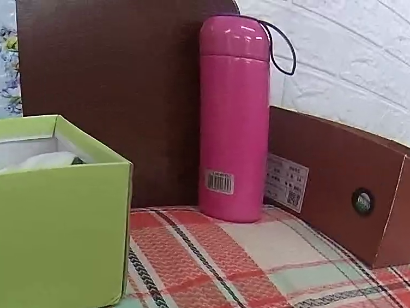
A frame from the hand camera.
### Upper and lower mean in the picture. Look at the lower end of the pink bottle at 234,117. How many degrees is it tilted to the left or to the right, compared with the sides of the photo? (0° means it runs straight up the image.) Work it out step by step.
Ends: lower 227,221; upper 234,15
Result: 2 deg left

